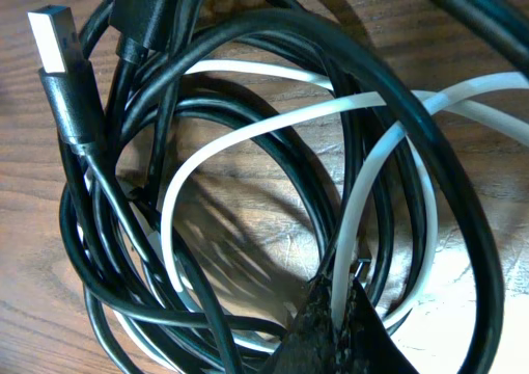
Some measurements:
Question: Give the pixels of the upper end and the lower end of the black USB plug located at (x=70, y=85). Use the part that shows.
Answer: (x=47, y=5) and (x=90, y=153)

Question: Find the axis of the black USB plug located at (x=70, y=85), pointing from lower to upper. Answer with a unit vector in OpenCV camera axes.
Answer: [-0.02, -0.88, -0.48]

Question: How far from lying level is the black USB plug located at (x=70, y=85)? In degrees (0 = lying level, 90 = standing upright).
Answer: 7°

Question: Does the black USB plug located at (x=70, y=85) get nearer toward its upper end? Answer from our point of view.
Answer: yes

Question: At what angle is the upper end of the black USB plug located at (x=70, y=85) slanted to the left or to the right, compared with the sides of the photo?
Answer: to the left by 16°

